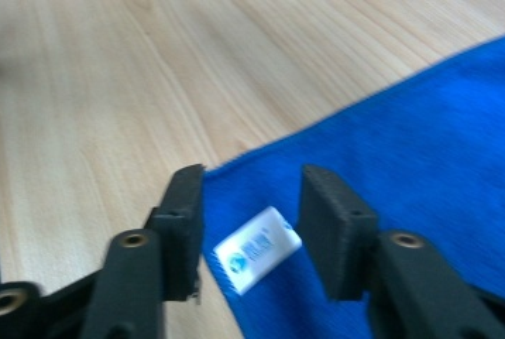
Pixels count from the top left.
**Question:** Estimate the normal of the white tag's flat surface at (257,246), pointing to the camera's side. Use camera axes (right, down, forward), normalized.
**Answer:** (0.02, -0.48, -0.88)

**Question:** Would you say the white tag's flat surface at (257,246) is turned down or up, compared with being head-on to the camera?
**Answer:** up

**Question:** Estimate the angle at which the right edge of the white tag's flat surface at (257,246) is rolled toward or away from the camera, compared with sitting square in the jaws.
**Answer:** 4 deg toward

